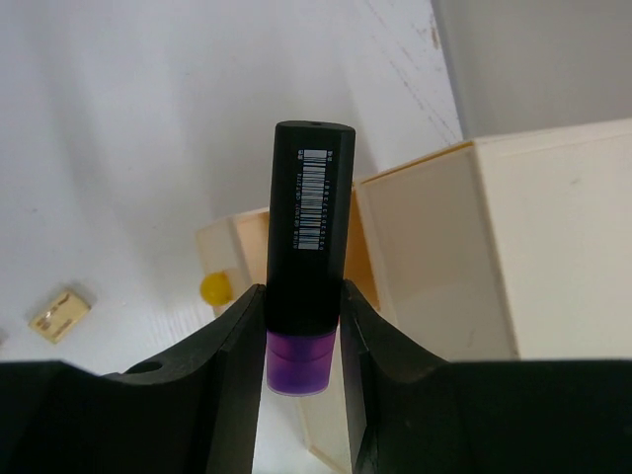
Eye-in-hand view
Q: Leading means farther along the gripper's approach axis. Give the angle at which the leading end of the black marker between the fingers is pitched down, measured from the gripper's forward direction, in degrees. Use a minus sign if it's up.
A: -60
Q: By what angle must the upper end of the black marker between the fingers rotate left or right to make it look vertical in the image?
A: turn it left by 4°
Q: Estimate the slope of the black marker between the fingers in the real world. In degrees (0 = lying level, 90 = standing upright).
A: 25°
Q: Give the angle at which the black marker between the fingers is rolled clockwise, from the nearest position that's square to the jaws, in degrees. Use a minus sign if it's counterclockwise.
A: 6
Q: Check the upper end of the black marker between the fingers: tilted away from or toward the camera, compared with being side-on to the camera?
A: toward
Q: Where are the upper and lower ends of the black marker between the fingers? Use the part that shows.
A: (x=315, y=122) and (x=297, y=395)
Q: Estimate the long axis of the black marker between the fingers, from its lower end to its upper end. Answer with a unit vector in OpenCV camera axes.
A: x=0.07, y=-0.94, z=-0.34
